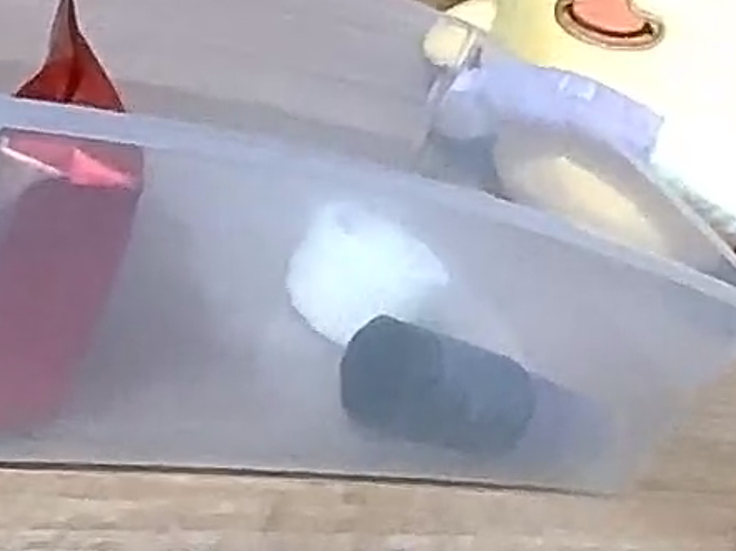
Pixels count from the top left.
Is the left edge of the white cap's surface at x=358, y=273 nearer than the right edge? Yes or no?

Yes.

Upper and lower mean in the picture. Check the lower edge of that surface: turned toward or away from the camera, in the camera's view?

Away from the camera.

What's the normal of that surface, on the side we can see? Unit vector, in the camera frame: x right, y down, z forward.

[0.41, 0.66, -0.63]

